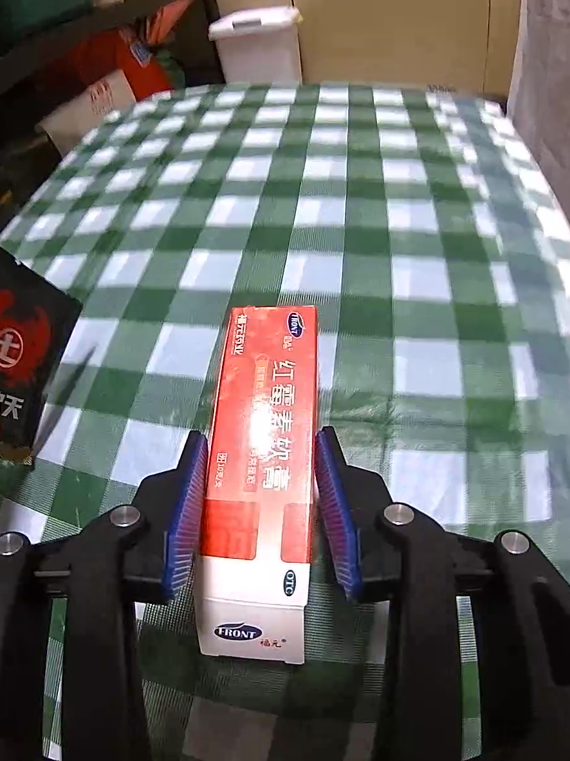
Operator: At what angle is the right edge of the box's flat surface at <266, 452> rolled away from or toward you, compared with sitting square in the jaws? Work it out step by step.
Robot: Normal (right, down, forward): [-0.11, -0.48, -0.87]
Line between the fingertips: [1.00, 0.00, 0.06]
Result: 9° toward me
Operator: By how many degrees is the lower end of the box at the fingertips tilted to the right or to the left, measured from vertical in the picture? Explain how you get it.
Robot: Ends: lower <245, 660>; upper <273, 303>
Result: 5° to the left
